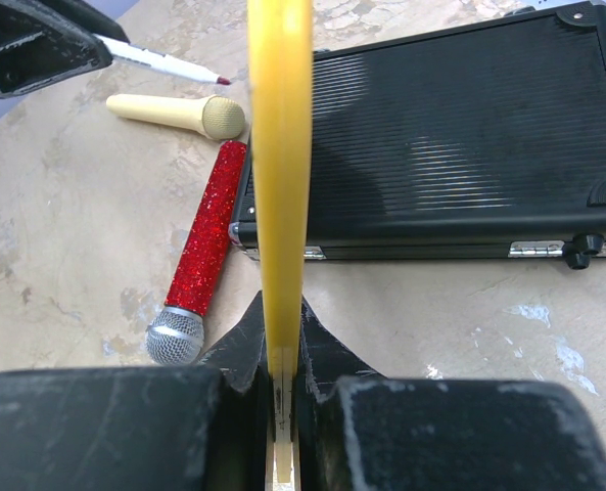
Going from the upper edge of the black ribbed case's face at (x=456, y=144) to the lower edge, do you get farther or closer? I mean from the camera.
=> closer
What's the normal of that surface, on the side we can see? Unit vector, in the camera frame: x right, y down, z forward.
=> (-0.31, -0.42, -0.85)
